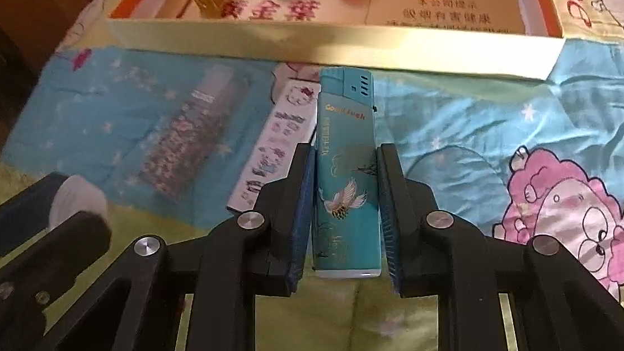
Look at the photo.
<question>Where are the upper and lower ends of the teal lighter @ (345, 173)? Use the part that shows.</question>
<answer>(348, 67) and (343, 278)</answer>
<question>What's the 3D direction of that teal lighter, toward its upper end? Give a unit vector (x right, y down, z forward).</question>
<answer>x=0.07, y=-0.95, z=0.31</answer>
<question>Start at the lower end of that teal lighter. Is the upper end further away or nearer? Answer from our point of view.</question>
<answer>further away</answer>
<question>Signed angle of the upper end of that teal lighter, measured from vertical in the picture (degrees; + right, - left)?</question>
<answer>2</answer>
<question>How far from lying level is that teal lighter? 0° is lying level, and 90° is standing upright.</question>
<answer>4°</answer>
